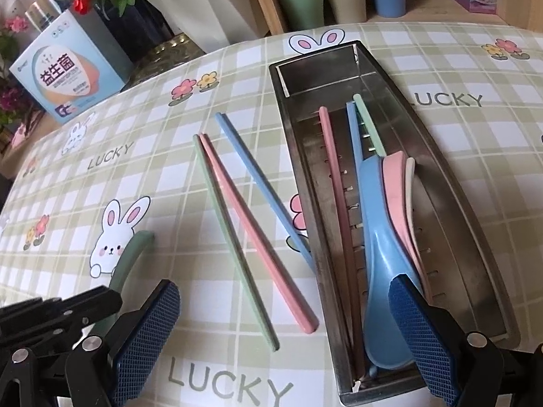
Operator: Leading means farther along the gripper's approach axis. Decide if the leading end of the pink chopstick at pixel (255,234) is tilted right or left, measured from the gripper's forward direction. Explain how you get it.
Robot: Ends: upper (200,134); lower (312,332)
Axis, lower to upper (right, down, forward): (-0.45, -0.68, 0.58)
Fingers: (0.03, -0.24, 0.97)
Result: left
